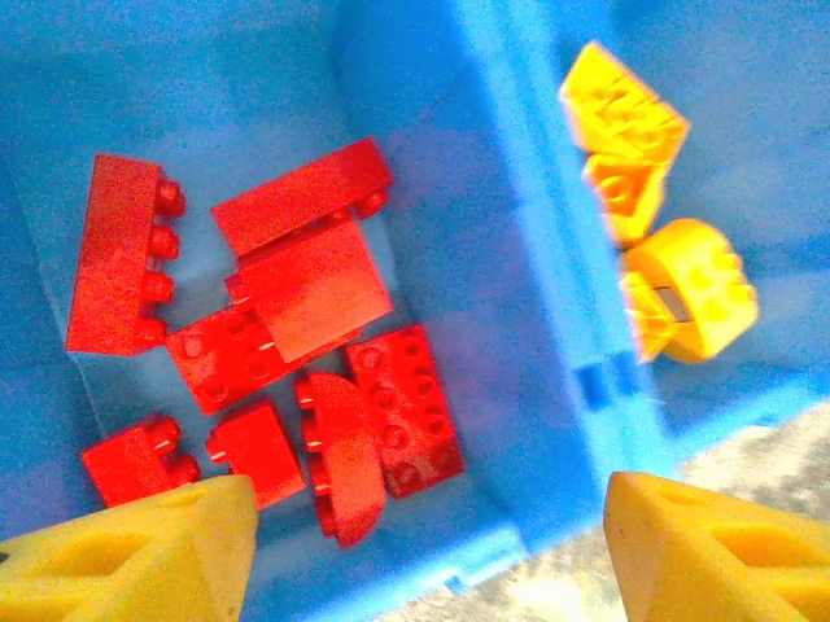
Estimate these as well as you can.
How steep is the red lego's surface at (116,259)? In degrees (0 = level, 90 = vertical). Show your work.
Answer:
Normal (right, down, forward): (0.24, -0.04, -0.97)
Up: (0.29, -0.02, -0.96)
Result: 4°.
